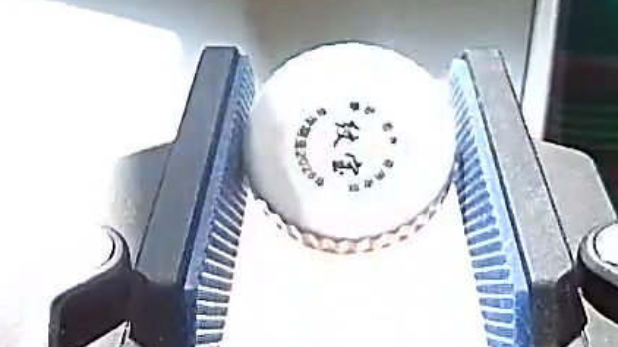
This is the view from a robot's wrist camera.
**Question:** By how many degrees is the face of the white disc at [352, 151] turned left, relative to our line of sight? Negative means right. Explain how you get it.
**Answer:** Normal (right, down, forward): (-0.06, -0.27, -0.96)
Result: 1

